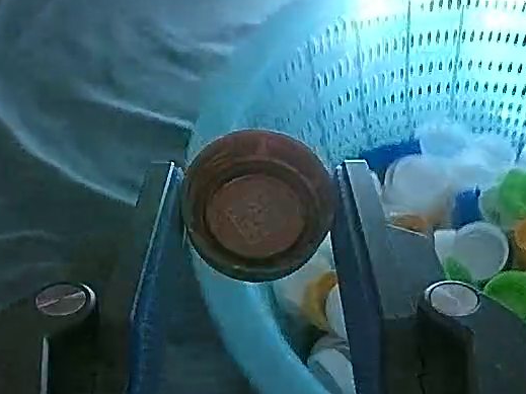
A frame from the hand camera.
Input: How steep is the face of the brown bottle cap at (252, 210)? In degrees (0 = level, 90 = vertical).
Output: 43°
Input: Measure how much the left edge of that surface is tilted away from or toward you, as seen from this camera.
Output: away by 6°
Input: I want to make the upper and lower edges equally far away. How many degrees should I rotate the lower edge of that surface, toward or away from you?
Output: turn it toward me by 5°
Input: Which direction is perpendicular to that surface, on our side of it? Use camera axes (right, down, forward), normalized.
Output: x=-0.10, y=0.07, z=-0.99
